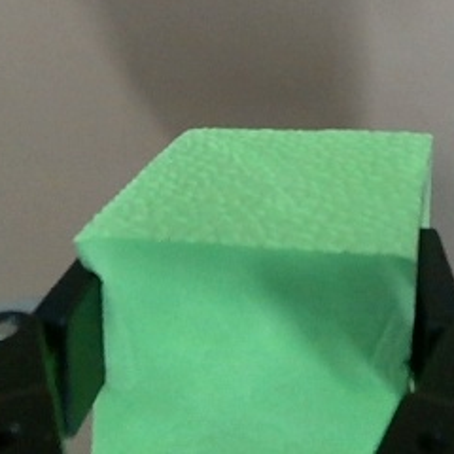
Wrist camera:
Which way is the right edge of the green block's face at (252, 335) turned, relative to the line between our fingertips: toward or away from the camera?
toward

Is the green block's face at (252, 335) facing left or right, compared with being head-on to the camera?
left

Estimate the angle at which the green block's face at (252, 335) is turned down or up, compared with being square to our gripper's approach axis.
down by 6°

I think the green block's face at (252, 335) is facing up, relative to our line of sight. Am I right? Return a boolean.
false

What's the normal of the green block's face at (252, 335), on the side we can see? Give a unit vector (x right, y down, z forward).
x=-0.25, y=0.46, z=-0.85

